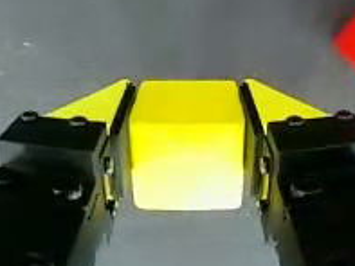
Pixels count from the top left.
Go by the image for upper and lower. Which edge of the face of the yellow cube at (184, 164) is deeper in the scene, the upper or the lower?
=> Lower.
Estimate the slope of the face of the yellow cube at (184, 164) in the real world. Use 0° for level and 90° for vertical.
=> 2°.
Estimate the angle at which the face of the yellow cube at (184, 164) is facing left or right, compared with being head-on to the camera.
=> 4° left.
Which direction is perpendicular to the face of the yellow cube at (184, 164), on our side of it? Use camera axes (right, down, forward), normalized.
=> [-0.07, 0.53, -0.85]
